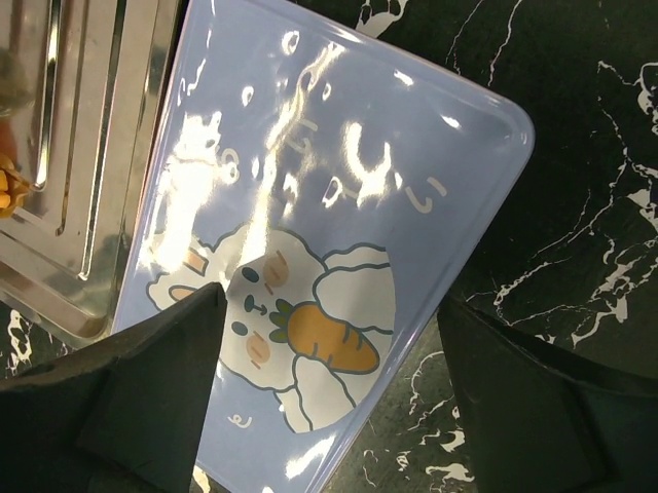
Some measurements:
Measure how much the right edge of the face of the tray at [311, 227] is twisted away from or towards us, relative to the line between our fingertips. 21 deg towards
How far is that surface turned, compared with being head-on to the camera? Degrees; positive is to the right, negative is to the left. -25
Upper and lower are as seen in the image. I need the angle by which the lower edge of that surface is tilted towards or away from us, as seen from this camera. 13 deg away
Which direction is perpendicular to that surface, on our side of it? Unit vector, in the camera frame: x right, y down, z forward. [-0.37, 0.25, -0.89]
